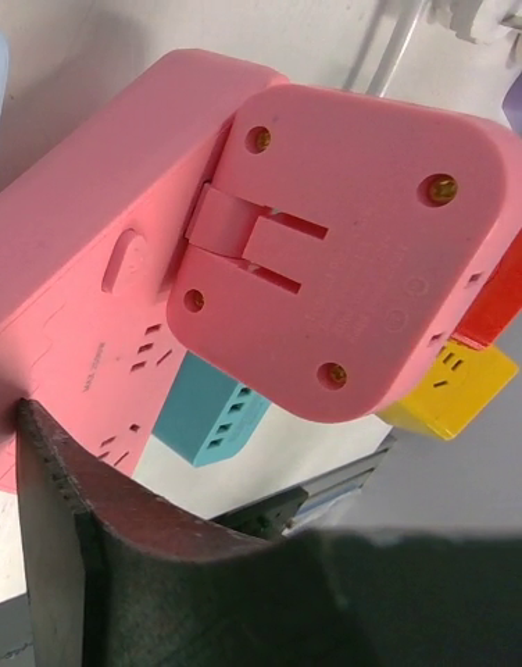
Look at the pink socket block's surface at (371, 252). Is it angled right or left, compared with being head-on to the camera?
Left
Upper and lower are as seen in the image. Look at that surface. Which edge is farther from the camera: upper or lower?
Lower
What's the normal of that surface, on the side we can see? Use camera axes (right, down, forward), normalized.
(-0.46, 0.24, -0.86)
